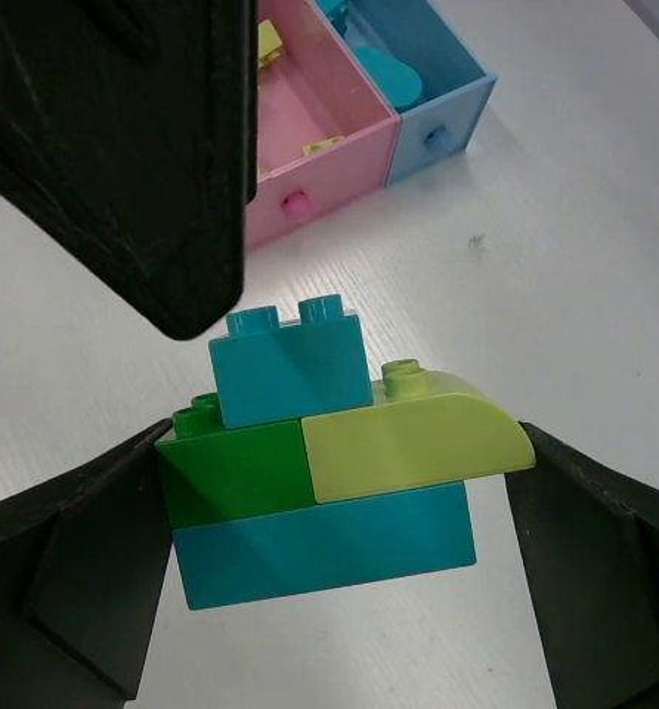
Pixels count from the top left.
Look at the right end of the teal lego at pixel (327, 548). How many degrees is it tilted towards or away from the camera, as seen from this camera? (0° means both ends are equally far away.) 6° towards
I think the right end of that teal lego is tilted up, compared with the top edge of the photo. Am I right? Yes
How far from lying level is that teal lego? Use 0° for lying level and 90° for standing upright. 9°
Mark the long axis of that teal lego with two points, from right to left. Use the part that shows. (471, 520) and (177, 577)
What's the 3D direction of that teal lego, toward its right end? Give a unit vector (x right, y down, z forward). x=0.98, y=-0.19, z=-0.04
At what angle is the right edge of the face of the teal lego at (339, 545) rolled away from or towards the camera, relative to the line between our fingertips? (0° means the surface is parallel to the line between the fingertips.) 2° away
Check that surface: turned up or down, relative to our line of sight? Down
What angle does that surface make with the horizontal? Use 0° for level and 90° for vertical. 28°
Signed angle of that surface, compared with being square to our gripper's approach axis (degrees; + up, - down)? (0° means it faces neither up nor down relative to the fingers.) 40
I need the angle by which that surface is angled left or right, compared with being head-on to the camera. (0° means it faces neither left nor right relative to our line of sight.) 1° right
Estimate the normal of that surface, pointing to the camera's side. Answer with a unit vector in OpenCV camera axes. x=0.00, y=0.17, z=-0.99
